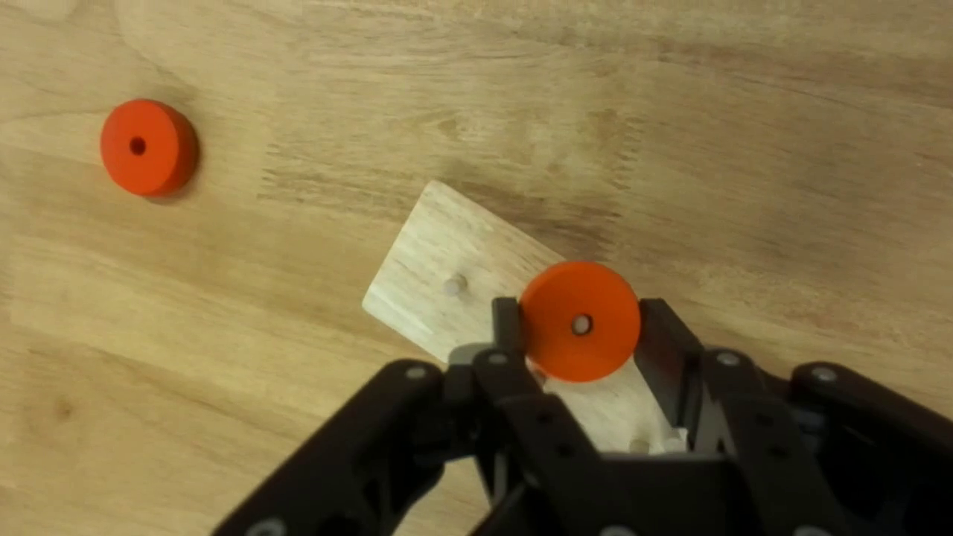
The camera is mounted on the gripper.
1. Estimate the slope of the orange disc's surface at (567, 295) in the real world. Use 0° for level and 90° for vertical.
11 deg
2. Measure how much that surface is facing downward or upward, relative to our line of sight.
down by 12 deg
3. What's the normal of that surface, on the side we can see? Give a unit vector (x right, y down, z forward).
(-0.02, 0.15, -0.99)
